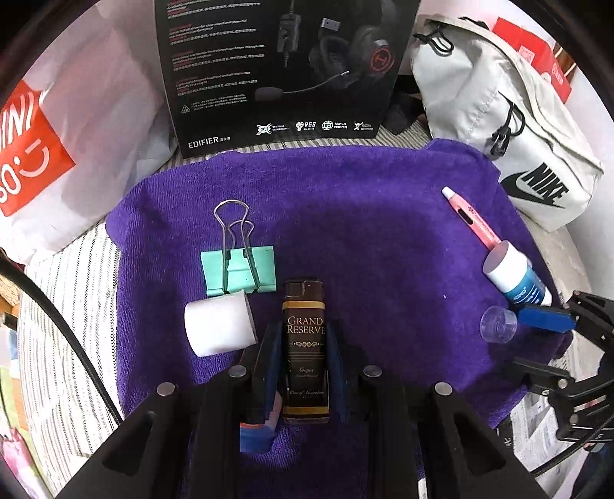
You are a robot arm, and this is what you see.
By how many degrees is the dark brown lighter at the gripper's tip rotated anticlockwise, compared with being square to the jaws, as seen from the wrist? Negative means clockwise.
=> 1
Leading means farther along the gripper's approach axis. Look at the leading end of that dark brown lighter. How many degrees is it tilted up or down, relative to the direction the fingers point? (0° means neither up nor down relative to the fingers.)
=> up by 49 degrees
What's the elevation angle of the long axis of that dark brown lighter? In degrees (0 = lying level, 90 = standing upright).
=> 1 degree
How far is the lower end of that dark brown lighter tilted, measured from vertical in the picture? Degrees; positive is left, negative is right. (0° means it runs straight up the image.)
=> -1
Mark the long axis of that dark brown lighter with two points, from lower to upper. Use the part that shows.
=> 306,423 and 304,279
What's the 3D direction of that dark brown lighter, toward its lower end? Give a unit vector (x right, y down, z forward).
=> (0.02, 0.87, -0.50)
